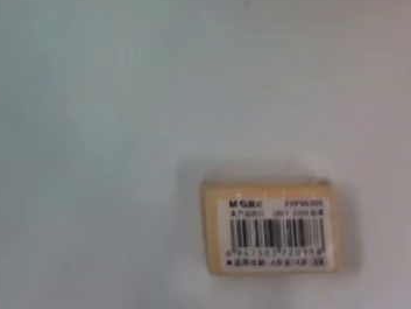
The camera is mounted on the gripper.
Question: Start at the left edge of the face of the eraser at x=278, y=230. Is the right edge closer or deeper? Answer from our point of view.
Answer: deeper

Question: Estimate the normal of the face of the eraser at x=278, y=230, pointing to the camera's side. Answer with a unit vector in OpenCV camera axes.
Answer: [0.10, 0.03, -1.00]

